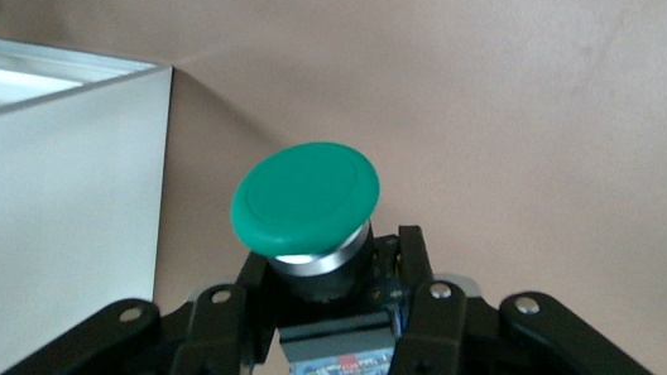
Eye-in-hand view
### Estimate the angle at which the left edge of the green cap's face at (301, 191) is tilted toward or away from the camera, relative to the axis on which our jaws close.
6° away from the camera.

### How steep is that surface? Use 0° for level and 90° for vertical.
68°.

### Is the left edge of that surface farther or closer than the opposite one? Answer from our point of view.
Farther.

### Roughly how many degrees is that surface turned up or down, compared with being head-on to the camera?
47° up.

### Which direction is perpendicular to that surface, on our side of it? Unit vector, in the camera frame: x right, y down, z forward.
x=-0.15, y=-0.72, z=-0.68

